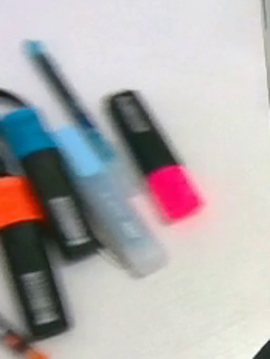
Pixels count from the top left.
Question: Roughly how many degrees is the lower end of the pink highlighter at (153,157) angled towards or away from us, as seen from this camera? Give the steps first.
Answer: Ends: lower (186,216); upper (118,93)
Axis, upper to lower (right, down, forward): (0.38, 0.77, -0.51)
Result: towards us by 32°

